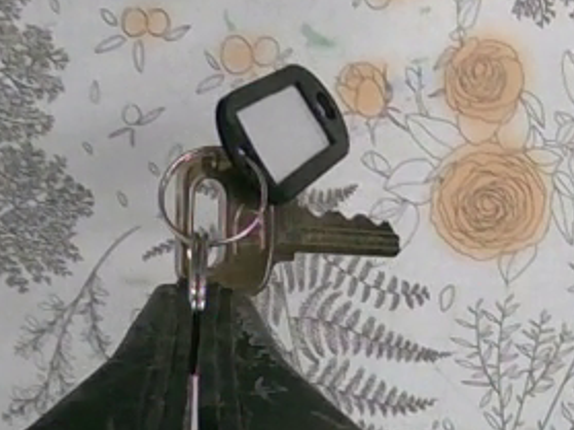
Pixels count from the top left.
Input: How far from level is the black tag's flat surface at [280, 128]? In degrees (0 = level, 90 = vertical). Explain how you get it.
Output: Normal (right, down, forward): [0.74, -0.44, -0.51]
Up: [-0.03, 0.16, -0.99]
Result: 65°
